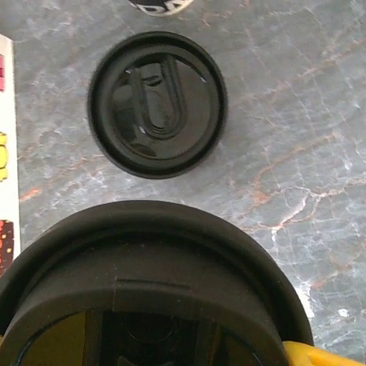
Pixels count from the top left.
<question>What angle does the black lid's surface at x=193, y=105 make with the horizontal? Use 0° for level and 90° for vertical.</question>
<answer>19°</answer>
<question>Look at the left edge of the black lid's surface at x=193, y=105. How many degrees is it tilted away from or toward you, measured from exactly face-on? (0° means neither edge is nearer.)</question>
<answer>toward by 11°</answer>
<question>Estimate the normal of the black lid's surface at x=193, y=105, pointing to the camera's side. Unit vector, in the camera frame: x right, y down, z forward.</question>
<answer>(0.17, 0.17, -0.97)</answer>
